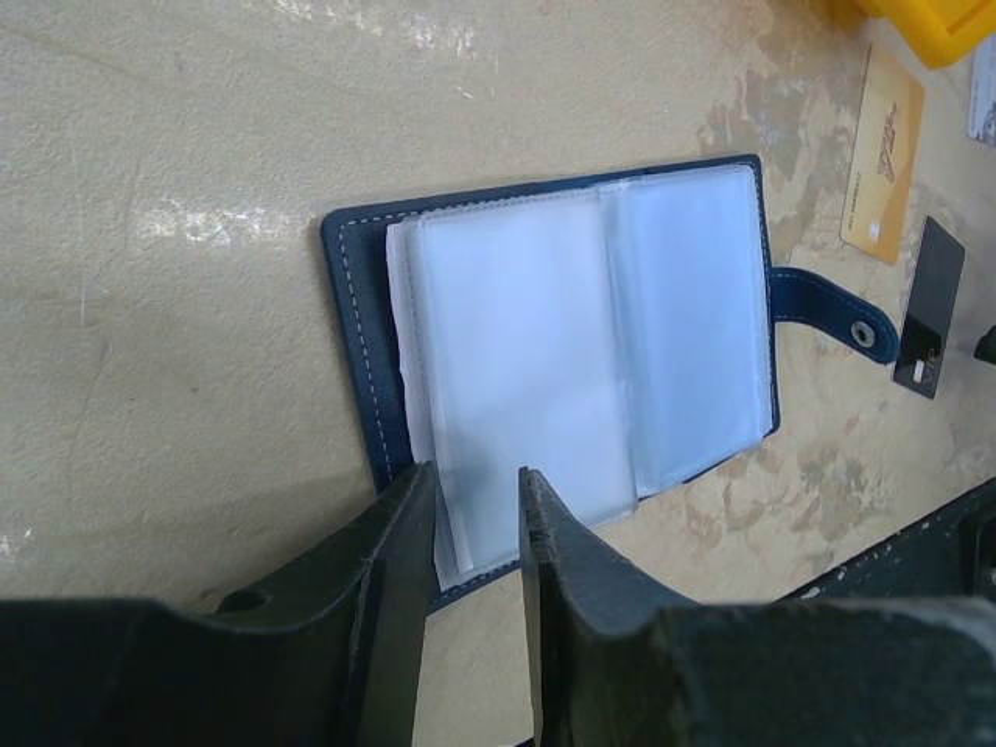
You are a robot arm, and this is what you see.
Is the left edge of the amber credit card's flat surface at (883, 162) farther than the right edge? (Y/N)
N

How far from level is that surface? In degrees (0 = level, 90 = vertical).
0 deg

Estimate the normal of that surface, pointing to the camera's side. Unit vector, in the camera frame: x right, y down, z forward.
x=0.55, y=0.10, z=-0.83

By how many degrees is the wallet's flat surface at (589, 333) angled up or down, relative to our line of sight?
down by 4 deg

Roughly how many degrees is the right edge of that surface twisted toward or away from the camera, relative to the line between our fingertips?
away from the camera by 33 deg

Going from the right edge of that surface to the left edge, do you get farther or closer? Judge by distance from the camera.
closer

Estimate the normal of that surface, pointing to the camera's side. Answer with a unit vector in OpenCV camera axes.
x=0.54, y=0.10, z=-0.83

